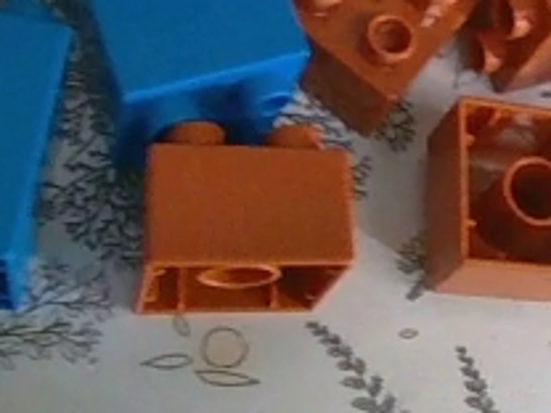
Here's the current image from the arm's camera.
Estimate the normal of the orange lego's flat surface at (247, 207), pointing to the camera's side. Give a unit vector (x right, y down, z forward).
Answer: [0.17, -0.31, -0.94]
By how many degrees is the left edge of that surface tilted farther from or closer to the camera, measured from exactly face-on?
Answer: Closer to the camera by 9°
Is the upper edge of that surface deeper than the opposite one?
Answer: Yes
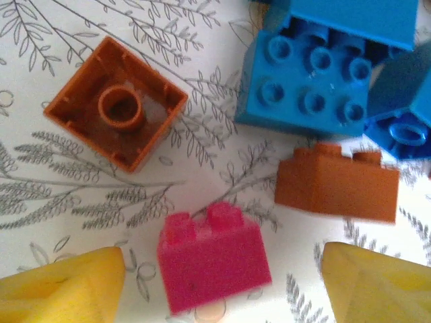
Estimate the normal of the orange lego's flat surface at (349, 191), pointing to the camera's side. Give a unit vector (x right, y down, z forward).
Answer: [0.16, -0.08, -0.98]
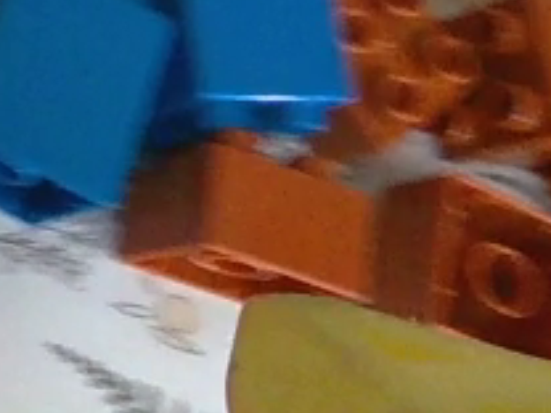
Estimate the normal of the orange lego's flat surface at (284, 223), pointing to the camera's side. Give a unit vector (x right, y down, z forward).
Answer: [0.57, -0.15, -0.81]
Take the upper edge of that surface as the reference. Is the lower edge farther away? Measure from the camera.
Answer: No
